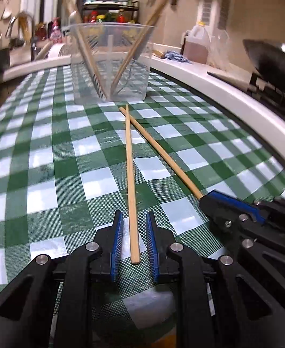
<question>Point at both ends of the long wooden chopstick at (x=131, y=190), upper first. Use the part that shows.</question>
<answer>(x=127, y=116) and (x=136, y=264)</answer>
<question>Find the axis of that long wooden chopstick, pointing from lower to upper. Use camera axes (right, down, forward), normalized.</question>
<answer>[-0.09, -0.73, 0.67]</answer>
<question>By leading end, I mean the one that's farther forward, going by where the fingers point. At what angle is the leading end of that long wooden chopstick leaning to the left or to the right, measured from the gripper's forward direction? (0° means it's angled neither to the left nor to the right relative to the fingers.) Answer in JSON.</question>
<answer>{"direction": "left", "degrees": 4}</answer>
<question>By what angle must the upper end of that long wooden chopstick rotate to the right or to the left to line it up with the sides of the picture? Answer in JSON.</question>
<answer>{"turn": "right", "degrees": 3}</answer>
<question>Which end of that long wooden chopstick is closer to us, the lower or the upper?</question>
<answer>The lower end.</answer>
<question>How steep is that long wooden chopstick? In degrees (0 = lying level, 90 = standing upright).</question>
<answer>0°.</answer>
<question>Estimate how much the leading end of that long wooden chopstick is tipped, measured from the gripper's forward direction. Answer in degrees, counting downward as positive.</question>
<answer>-32</answer>
